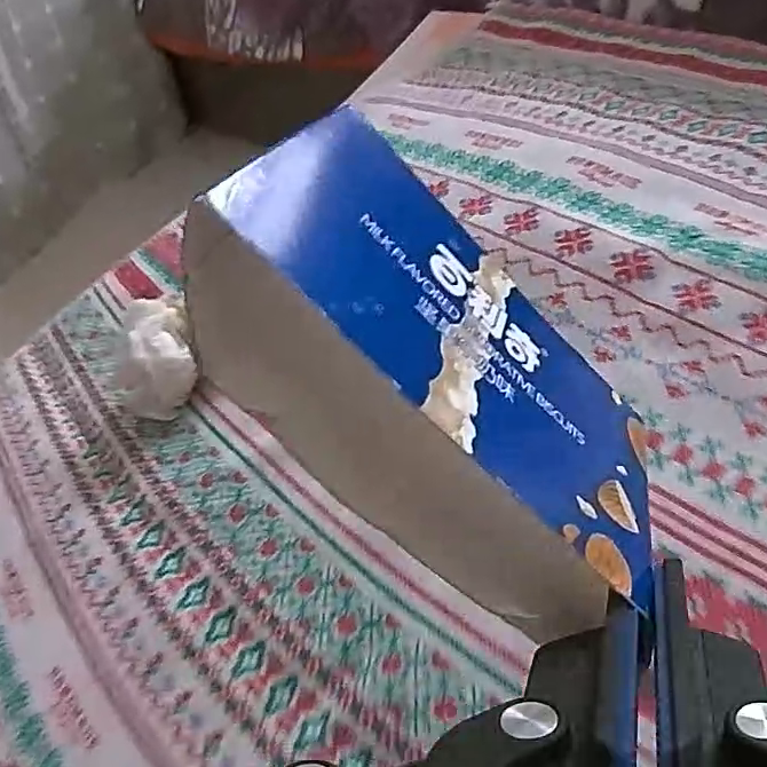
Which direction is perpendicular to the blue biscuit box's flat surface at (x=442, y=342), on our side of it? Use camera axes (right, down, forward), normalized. (0.62, -0.48, -0.62)
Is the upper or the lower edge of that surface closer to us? The lower edge
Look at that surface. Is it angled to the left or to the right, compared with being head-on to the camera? To the right
